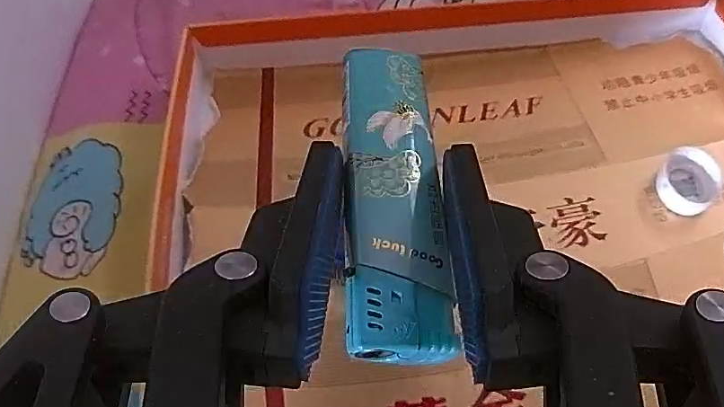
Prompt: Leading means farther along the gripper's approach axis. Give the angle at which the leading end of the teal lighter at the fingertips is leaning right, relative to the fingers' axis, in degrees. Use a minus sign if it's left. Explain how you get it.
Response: Ends: upper (383, 47); lower (405, 366)
Axis, lower to upper (right, down, forward): (-0.03, -0.92, 0.39)
Fingers: (0.05, -0.57, 0.82)
Result: -4

